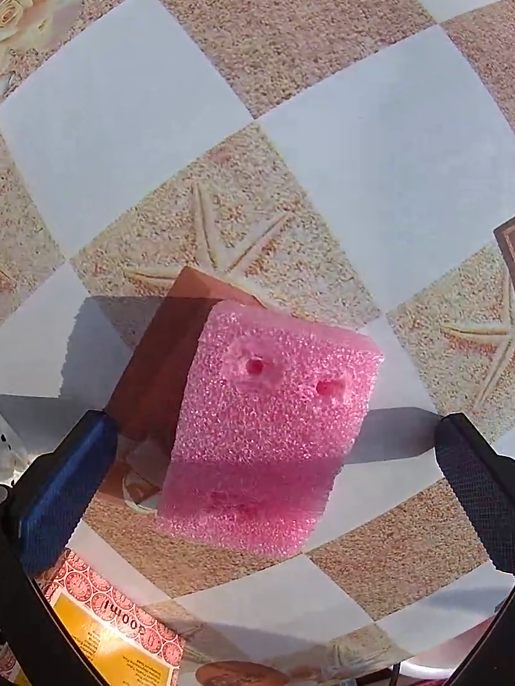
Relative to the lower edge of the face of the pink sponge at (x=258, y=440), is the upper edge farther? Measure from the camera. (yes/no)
No

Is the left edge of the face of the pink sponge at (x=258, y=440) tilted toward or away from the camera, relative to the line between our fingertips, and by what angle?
1 deg toward the camera

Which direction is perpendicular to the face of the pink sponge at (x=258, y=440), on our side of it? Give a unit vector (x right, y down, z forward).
x=-0.02, y=0.18, z=-0.98

